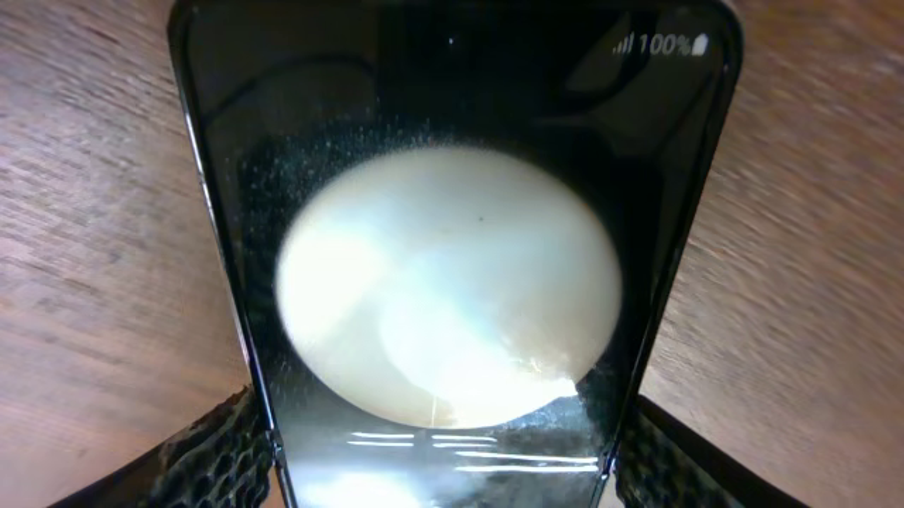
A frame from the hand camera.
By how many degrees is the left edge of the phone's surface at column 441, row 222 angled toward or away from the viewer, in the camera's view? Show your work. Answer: Normal (right, down, forward): [-0.01, 0.44, -0.90]
Result: 2 degrees away from the viewer
